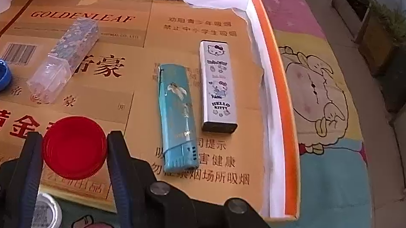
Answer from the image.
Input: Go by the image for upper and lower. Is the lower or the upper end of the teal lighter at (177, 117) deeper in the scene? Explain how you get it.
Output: Ends: upper (170, 63); lower (181, 172)
Axis, lower to upper (right, down, forward): [-0.16, -0.86, 0.48]
Result: The upper end.
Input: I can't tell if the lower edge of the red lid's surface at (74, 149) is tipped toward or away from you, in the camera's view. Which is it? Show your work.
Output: Normal (right, down, forward): [0.27, -0.41, -0.87]
Result: Toward me.
